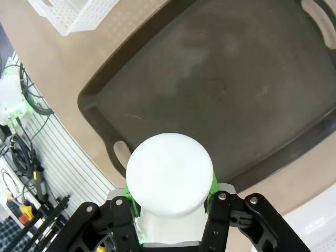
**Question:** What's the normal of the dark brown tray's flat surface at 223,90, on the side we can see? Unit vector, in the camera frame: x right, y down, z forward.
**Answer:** x=-0.23, y=0.36, z=-0.90

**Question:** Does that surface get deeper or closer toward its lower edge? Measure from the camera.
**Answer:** Deeper

